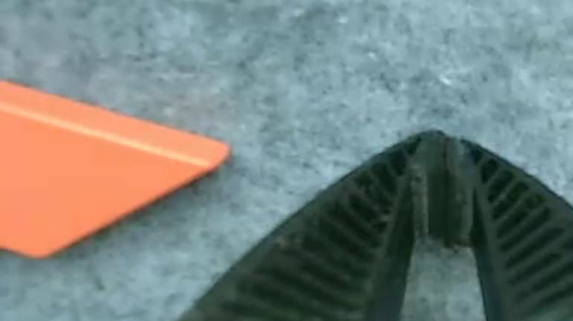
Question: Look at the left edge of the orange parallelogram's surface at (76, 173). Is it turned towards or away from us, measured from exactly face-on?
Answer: Away

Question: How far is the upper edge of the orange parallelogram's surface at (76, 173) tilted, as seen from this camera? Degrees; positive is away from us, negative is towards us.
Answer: -24

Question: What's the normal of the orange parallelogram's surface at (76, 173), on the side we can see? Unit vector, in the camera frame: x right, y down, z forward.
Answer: (-0.26, 0.37, -0.89)

